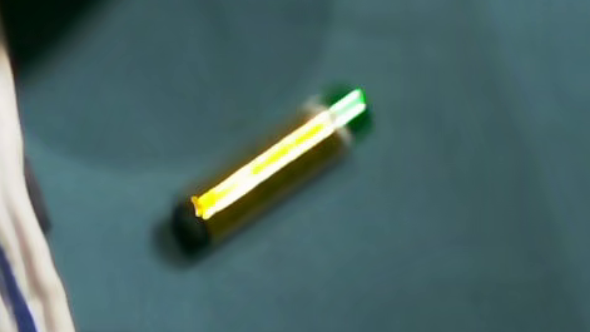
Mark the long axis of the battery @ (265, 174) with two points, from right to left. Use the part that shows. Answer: (369, 98) and (176, 240)
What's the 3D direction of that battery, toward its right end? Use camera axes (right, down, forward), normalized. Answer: (0.69, -0.54, 0.49)
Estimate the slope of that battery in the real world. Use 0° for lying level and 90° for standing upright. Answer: 3°
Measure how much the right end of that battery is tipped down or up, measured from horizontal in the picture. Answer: 36° up
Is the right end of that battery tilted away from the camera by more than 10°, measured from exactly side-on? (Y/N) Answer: Y
